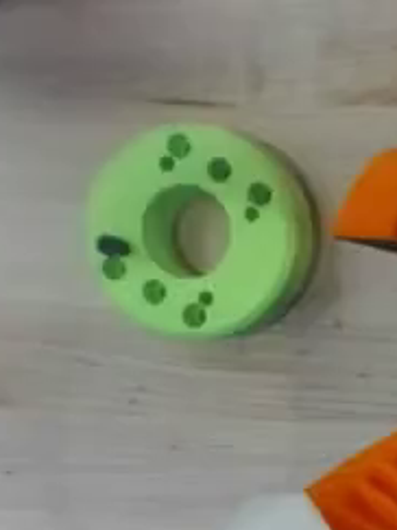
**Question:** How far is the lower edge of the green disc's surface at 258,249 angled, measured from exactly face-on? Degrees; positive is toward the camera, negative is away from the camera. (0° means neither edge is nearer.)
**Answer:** 5

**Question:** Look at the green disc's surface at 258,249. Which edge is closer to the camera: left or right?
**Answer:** right

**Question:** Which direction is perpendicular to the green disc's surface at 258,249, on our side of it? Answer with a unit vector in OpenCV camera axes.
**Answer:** [-0.55, -0.06, -0.84]

